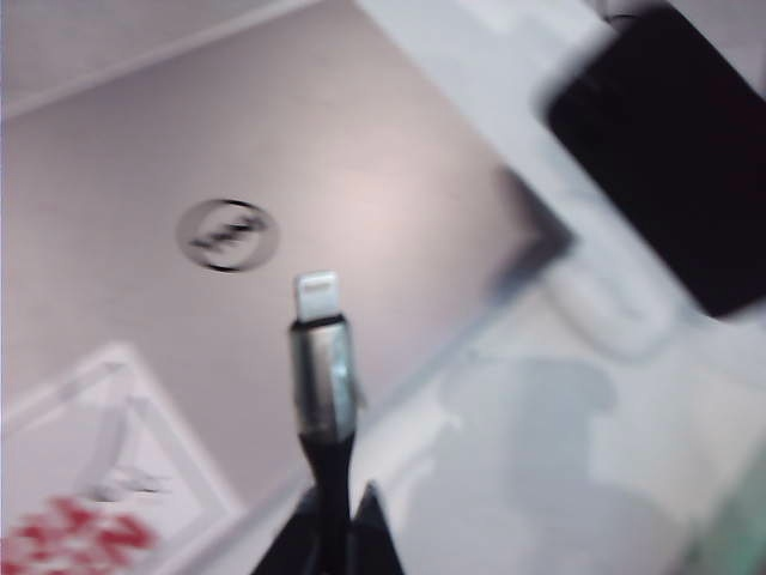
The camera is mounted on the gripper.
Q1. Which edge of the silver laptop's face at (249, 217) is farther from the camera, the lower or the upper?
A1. The upper edge

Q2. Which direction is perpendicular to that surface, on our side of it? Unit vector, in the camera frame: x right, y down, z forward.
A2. [0.23, -0.41, -0.88]

